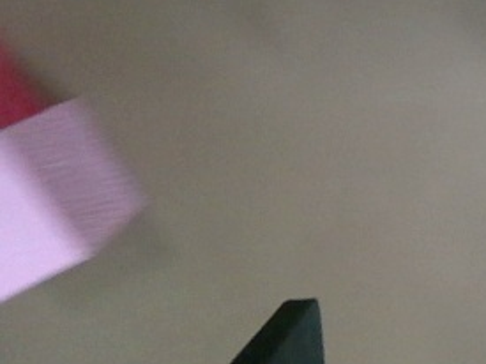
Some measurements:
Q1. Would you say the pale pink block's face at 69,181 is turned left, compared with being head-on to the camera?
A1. no

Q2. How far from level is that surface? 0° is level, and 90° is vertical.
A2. 78 degrees

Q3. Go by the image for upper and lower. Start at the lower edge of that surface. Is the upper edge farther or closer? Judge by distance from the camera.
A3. farther

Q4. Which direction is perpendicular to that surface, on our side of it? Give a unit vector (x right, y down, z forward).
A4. x=0.84, y=-0.42, z=-0.33

